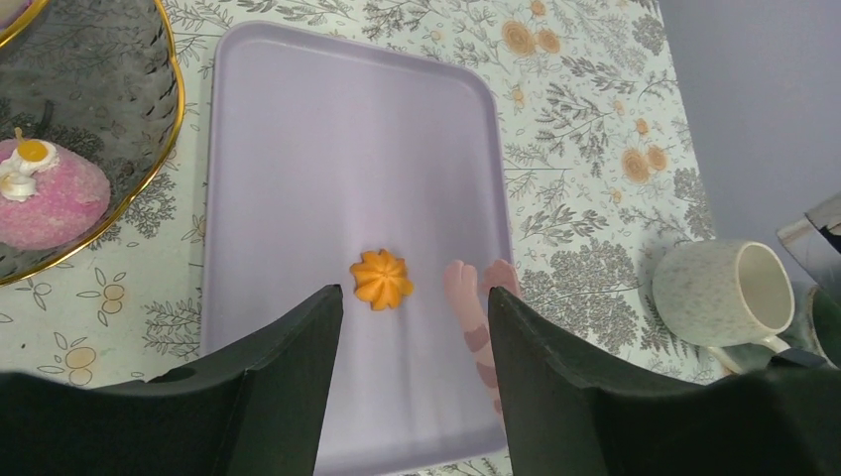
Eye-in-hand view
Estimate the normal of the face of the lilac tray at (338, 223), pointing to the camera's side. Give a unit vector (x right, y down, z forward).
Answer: (0.41, -0.23, -0.88)
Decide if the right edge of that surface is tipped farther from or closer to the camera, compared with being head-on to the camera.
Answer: Farther.
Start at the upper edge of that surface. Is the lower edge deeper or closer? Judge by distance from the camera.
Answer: Closer.
